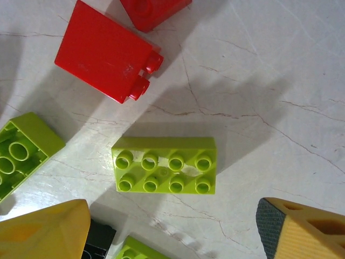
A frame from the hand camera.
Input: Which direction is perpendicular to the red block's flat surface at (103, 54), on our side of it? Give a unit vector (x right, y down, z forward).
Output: (-0.06, 0.34, -0.94)
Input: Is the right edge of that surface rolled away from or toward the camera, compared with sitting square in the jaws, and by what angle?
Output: Toward the camera by 4 degrees.
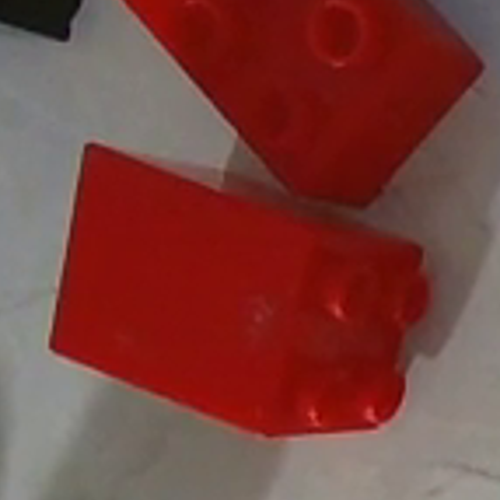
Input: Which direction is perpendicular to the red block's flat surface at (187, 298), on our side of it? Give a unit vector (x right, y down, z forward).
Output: (-0.55, -0.04, -0.83)
